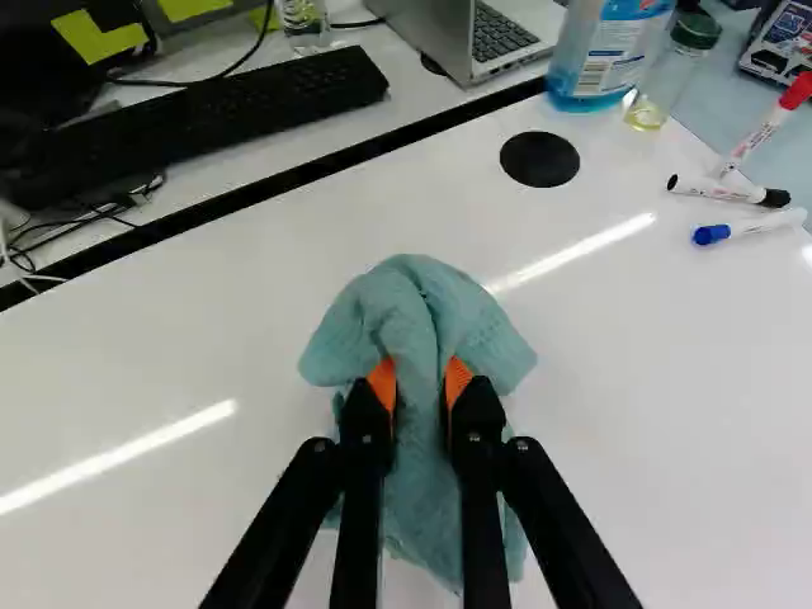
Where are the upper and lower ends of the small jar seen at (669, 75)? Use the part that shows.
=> (703, 14) and (638, 129)
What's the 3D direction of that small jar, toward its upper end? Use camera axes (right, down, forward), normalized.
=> (-0.16, -0.37, -0.91)
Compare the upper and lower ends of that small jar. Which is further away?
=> Lower.
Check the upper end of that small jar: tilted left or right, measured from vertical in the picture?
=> Right.
